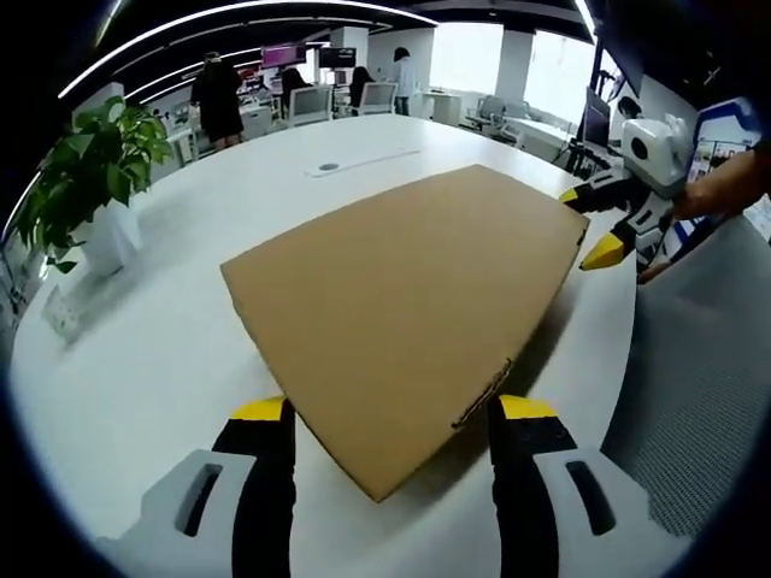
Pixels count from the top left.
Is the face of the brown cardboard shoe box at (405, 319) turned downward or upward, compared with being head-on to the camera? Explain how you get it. Normal (right, down, forward): x=0.04, y=-0.65, z=-0.76
Result: upward
